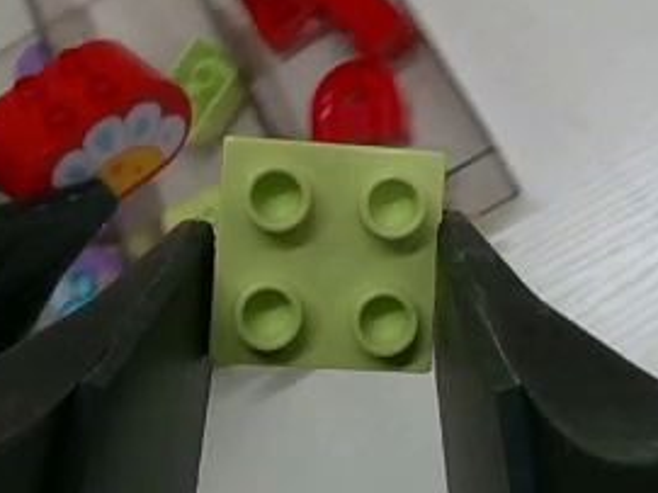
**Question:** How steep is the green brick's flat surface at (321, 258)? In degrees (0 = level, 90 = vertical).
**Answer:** 27 deg

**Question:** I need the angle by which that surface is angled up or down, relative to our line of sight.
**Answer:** Down by 4 deg

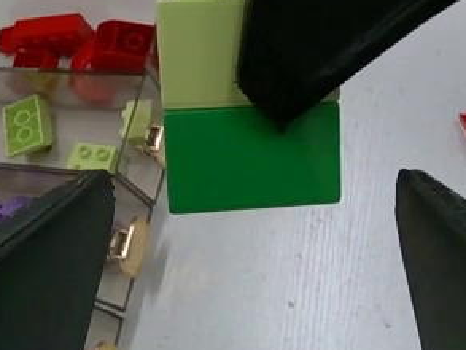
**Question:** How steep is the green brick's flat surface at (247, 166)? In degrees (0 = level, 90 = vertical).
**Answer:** 41 deg

